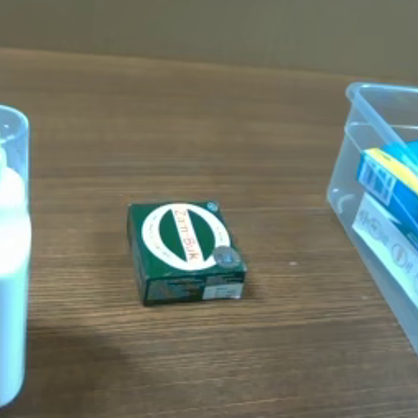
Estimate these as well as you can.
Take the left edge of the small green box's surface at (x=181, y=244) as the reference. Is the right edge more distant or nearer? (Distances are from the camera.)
more distant
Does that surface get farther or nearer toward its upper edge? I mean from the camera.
farther
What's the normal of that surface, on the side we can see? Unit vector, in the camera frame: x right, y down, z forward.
(0.14, -0.73, -0.67)
